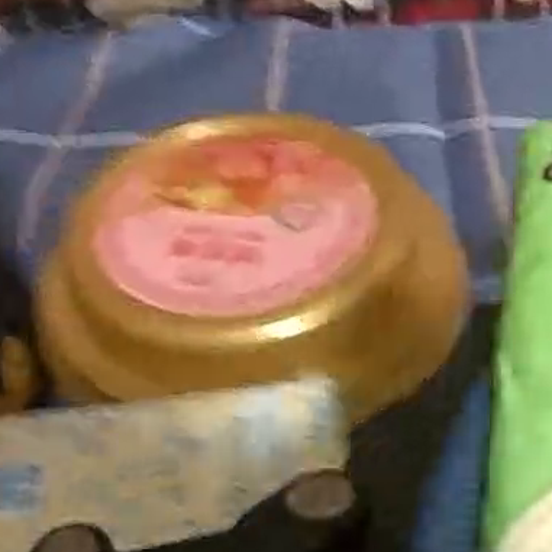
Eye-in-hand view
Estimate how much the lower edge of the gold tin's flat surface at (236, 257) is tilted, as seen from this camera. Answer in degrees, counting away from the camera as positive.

-49

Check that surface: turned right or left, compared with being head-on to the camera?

Left

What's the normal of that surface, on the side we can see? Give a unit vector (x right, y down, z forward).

(-0.13, -0.73, -0.67)

